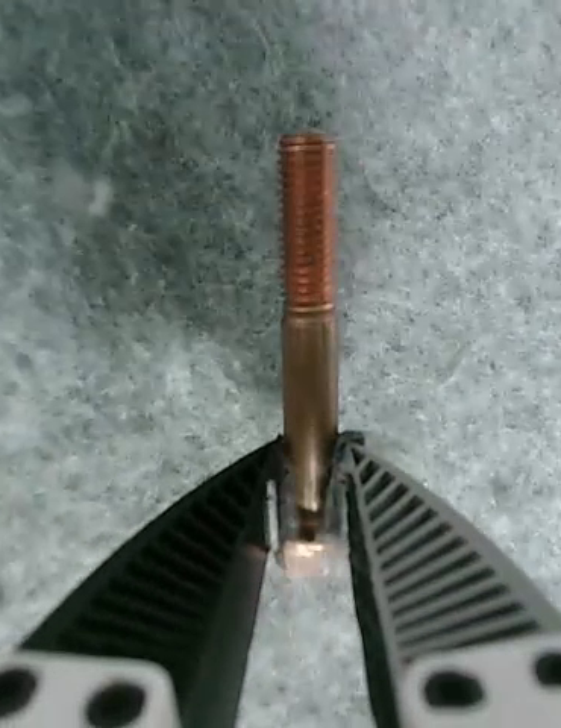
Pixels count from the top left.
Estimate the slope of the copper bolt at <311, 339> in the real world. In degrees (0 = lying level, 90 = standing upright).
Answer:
6 degrees
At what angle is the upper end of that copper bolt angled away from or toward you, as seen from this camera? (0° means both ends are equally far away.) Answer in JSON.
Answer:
{"direction": "toward", "degrees": 10}
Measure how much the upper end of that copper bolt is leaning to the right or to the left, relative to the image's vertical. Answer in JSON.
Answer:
{"direction": "left", "degrees": 1}
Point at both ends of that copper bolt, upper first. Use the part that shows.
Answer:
<309, 134> and <313, 539>
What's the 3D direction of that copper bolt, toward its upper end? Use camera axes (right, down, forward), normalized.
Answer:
[-0.02, -0.98, -0.20]
